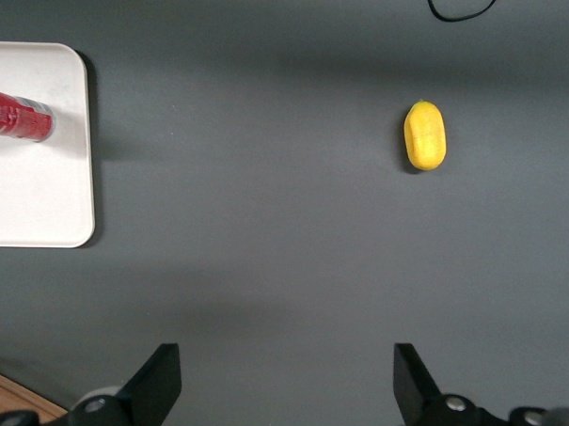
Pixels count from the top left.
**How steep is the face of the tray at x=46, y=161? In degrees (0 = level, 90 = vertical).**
0°

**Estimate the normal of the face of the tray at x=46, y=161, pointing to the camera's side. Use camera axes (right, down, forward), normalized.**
[-0.03, 0.08, -1.00]

